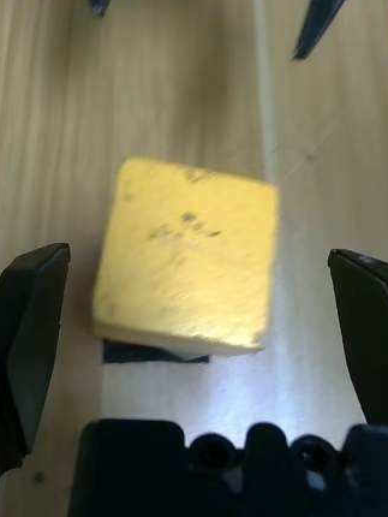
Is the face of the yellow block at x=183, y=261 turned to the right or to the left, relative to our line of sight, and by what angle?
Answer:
Right by 8 degrees.
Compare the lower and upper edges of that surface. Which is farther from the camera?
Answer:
Upper.
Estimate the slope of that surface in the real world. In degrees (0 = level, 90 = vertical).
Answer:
1 degree.
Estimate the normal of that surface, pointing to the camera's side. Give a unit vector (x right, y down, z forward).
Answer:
x=0.15, y=-0.24, z=-0.96
